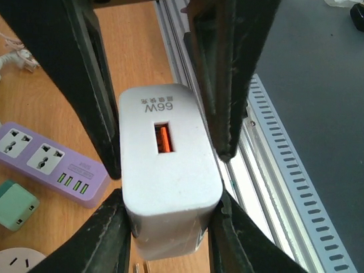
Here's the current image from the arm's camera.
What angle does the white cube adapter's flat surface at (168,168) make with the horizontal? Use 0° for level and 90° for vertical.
6°

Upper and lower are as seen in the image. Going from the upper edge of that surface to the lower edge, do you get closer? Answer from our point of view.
yes

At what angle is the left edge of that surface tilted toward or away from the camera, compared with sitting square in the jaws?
toward the camera by 1°

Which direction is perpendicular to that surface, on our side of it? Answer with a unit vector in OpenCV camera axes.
[0.05, -0.56, -0.83]

